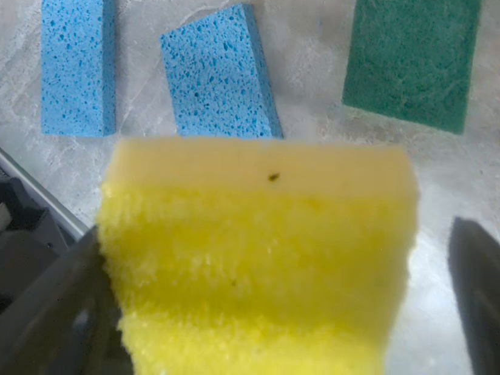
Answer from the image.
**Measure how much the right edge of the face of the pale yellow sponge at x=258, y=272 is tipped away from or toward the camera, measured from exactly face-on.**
toward by 6°

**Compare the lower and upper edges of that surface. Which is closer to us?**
upper

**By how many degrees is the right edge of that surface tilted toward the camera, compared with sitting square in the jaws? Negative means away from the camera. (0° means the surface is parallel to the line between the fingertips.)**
2

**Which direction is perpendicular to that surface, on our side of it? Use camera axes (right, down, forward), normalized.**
(-0.09, 0.59, -0.80)

